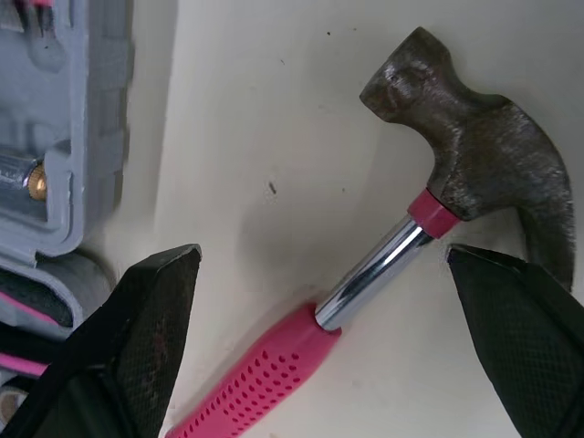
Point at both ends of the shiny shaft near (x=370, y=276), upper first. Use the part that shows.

(x=419, y=225) and (x=321, y=326)

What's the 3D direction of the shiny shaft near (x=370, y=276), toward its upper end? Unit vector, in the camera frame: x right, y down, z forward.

[0.54, -0.72, -0.43]

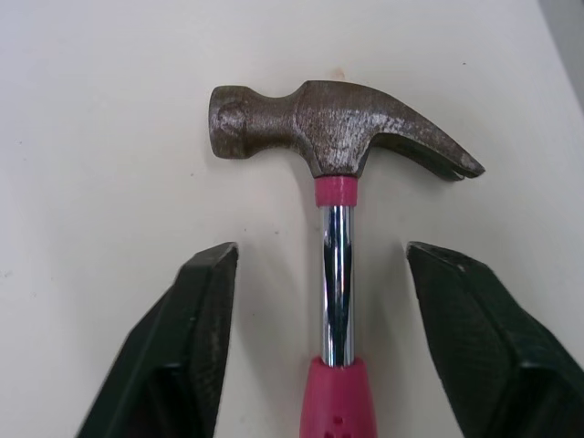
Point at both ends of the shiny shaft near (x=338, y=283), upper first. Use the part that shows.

(x=338, y=206) and (x=337, y=366)

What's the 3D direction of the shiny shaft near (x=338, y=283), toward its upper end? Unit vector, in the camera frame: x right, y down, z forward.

[0.00, -1.00, 0.02]

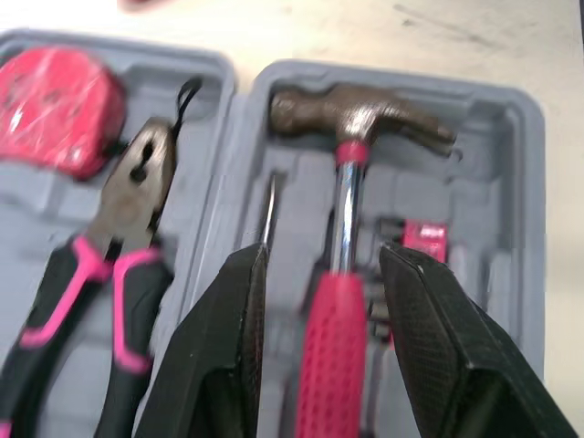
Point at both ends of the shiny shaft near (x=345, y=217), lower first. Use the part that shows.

(x=341, y=273) and (x=349, y=161)

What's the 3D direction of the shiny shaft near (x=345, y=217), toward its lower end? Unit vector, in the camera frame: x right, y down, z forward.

[-0.10, 0.98, -0.20]

